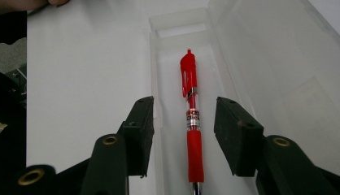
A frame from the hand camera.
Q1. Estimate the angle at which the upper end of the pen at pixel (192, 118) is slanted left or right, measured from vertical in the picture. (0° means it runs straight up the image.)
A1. Left by 5 degrees

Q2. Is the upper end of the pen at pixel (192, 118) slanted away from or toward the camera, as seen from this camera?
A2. Away from the camera

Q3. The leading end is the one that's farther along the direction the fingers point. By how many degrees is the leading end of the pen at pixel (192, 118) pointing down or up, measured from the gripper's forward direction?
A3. Up by 40 degrees

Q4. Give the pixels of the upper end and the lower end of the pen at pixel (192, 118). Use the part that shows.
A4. (186, 50) and (198, 194)

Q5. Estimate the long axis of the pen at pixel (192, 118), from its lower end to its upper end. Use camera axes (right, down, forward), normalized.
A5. x=-0.01, y=-0.85, z=0.53

